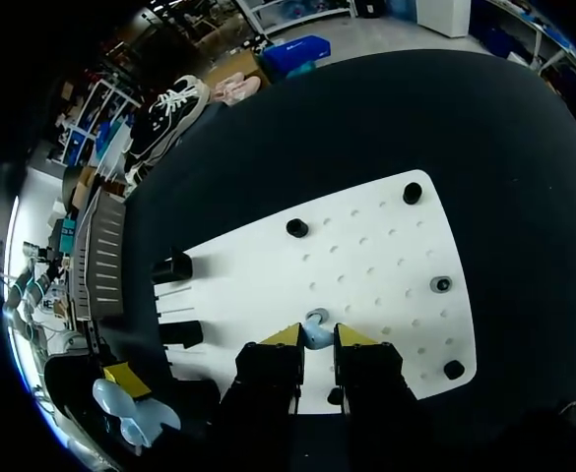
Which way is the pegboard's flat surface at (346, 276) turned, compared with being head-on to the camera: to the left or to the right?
to the left
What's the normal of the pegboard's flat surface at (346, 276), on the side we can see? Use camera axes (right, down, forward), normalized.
x=-0.41, y=-0.20, z=-0.89
